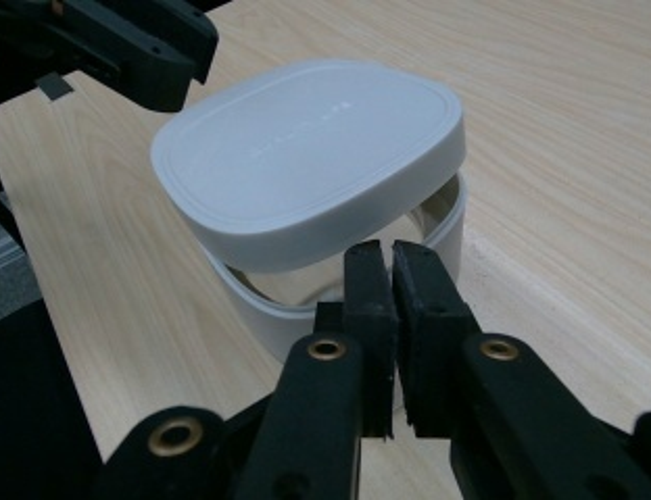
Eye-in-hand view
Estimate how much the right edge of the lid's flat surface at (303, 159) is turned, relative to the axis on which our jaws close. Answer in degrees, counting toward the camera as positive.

13

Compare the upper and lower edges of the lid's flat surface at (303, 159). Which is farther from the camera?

Upper.

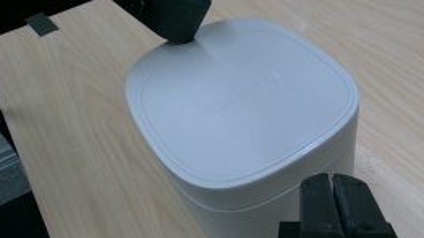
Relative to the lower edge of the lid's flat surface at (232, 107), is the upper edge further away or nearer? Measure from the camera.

Further away.

